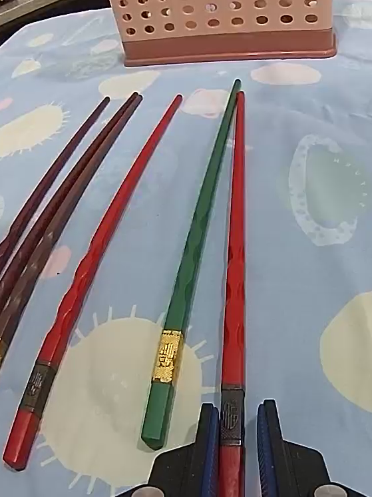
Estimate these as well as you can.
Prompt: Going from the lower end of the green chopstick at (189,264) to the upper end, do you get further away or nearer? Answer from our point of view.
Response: further away

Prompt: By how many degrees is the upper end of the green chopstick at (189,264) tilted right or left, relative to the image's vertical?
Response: 14° right

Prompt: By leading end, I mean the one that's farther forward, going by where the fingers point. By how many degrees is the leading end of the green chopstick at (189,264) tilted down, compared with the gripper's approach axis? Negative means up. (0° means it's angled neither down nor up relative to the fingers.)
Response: -42

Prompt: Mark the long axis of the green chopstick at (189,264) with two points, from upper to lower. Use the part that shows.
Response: (237,83) and (149,449)

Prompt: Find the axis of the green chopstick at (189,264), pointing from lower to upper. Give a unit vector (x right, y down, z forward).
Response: [0.19, -0.73, 0.66]

